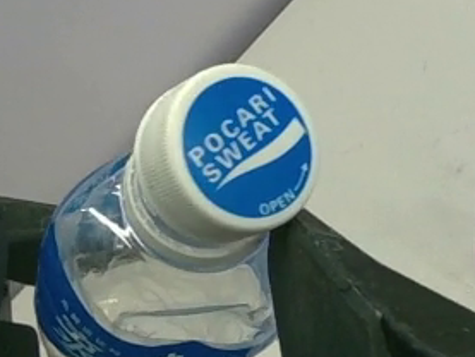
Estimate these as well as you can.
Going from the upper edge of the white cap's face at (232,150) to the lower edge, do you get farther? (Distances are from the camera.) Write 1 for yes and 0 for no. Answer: 0
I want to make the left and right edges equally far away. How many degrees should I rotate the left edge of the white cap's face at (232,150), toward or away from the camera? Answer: Turn it 19° away from the camera
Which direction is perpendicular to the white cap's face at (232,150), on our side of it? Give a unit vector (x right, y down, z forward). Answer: x=0.32, y=-0.20, z=-0.92
